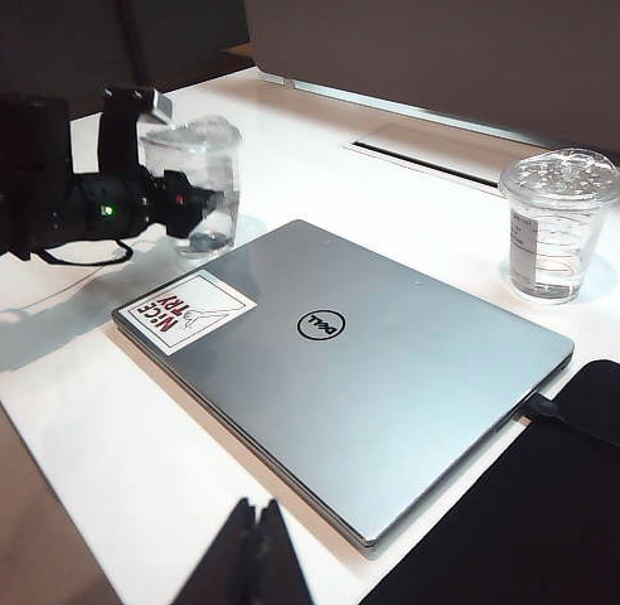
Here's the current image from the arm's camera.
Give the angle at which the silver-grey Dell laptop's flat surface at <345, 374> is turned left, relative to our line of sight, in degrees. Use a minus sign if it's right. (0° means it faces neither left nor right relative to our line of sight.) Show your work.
Normal (right, down, forward): (-0.09, -0.80, -0.59)
Result: 4
